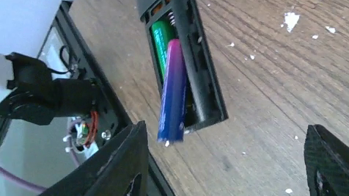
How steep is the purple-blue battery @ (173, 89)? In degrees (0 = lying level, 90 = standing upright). 7°.
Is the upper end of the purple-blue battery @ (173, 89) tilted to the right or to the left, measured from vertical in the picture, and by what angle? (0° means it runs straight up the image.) Right by 4°.
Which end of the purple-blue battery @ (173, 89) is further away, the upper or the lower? Upper.
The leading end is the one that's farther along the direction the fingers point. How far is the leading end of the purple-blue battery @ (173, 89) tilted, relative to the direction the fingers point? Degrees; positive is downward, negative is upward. -43
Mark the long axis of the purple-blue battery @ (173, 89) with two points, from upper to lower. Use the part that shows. (177, 39) and (170, 142)
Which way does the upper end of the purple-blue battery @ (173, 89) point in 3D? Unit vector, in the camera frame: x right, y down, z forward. [0.05, -0.98, 0.17]
